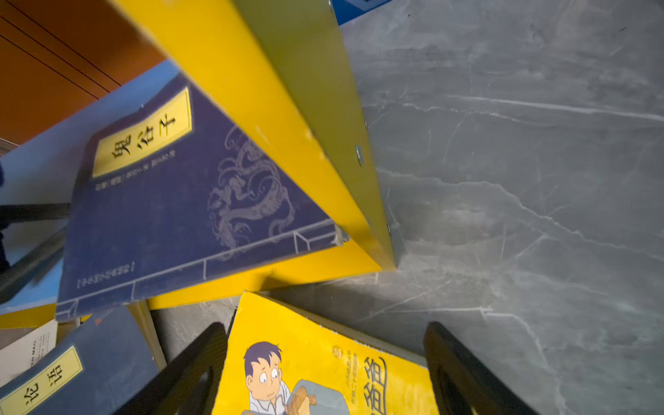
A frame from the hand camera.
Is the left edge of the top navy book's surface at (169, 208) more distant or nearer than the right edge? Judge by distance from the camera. More distant.
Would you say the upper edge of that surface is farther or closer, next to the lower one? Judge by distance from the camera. Farther.
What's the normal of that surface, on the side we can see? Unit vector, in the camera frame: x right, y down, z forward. (-0.31, -0.25, -0.92)
